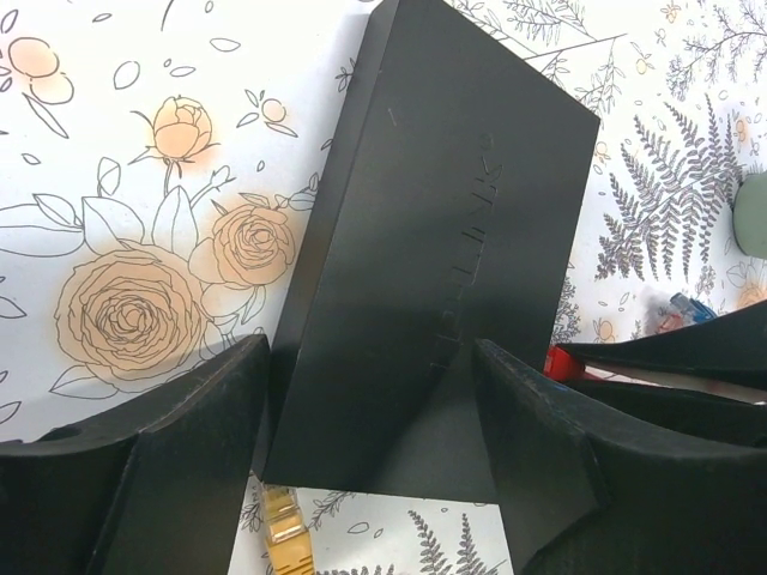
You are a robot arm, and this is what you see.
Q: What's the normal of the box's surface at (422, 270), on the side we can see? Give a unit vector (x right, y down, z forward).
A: [0.46, 0.05, -0.89]
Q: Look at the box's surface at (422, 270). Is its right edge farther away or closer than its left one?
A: Farther away
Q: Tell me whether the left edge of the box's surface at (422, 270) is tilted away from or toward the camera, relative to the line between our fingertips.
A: Toward
